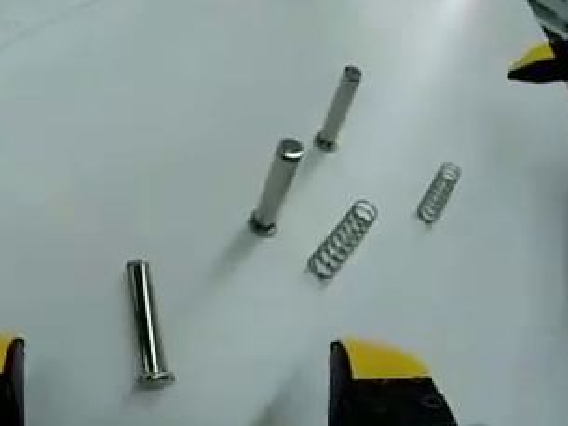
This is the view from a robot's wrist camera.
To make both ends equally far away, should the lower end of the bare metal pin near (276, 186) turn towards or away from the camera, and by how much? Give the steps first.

Ends: lower (258, 234); upper (294, 139)
Axis, upper to lower (right, down, forward): [-0.25, 0.57, 0.78]
Result: Turn it towards the camera by 49 degrees.

